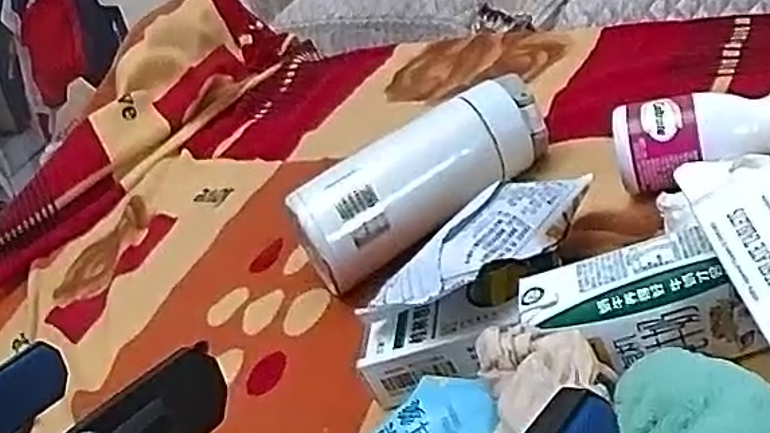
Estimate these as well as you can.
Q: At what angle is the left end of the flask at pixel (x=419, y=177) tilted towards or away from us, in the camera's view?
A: Towards us by 15 deg
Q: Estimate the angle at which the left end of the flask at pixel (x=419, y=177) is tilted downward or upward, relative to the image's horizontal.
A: Downward by 35 deg
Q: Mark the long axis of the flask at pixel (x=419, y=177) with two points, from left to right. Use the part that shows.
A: (x=308, y=257) and (x=535, y=101)
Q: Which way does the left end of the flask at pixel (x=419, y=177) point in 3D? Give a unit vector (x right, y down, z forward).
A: [-0.82, 0.54, -0.20]
